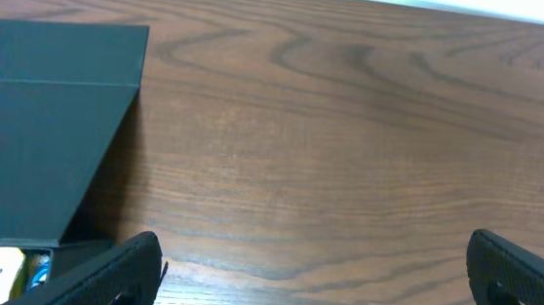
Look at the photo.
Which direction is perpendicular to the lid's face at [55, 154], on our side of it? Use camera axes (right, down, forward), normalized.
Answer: (-0.03, -0.59, -0.81)
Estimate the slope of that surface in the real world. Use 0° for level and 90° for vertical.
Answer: 25°
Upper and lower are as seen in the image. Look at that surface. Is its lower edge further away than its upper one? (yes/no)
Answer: no
